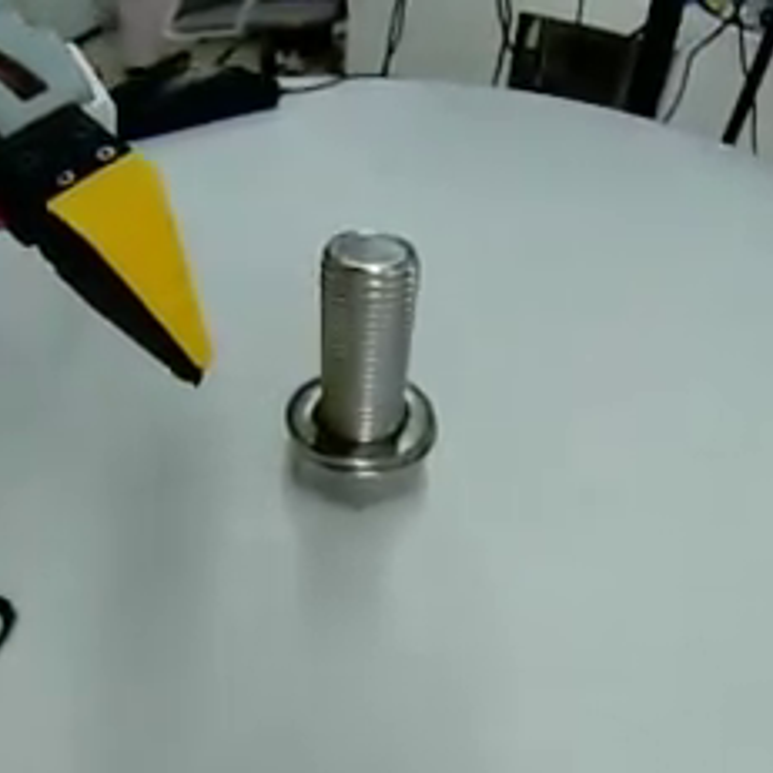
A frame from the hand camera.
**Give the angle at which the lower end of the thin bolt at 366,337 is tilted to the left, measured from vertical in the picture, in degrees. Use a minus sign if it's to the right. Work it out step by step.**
Ends: lower 364,442; upper 367,233
Result: 1

